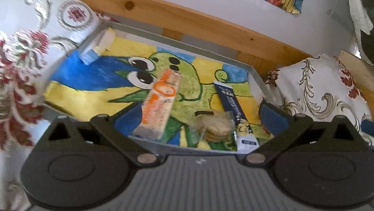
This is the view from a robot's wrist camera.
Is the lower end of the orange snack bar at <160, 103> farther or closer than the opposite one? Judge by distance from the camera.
closer
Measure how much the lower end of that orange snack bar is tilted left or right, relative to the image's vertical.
left by 20°
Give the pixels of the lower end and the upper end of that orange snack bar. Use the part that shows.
<147, 140> and <173, 67>
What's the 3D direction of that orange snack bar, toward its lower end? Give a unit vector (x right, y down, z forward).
(-0.15, 0.70, -0.70)
